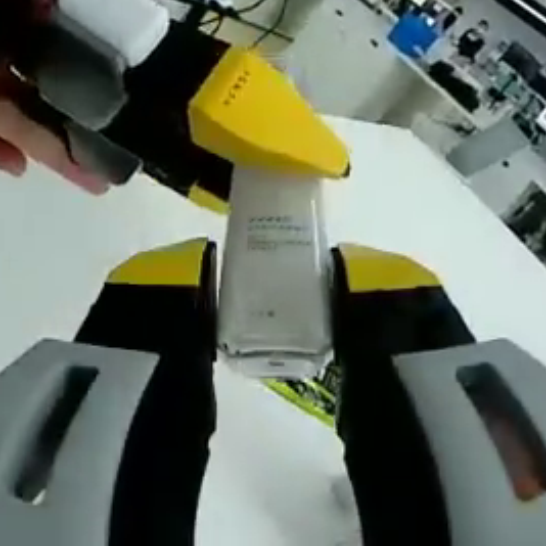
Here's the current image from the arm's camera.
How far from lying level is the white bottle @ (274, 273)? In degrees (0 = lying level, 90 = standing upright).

15°

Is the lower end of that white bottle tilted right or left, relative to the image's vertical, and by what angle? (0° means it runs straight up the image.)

Right by 1°

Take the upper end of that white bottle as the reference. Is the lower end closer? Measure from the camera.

Yes

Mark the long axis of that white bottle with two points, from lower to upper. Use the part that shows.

(275, 379) and (272, 165)

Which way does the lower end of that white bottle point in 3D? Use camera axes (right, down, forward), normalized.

x=0.01, y=0.91, z=-0.40

